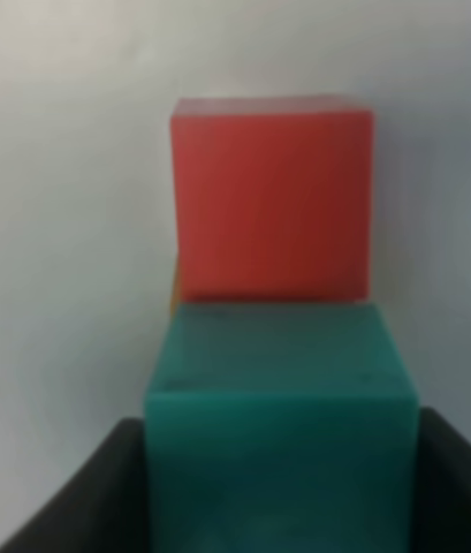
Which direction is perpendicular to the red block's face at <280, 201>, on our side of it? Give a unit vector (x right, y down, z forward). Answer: x=0.04, y=0.27, z=-0.96
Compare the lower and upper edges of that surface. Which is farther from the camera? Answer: lower
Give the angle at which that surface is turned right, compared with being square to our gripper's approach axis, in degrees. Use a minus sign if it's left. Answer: 3
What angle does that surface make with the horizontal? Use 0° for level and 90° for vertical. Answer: 2°
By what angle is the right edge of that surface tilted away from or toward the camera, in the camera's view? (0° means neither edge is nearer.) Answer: away by 6°
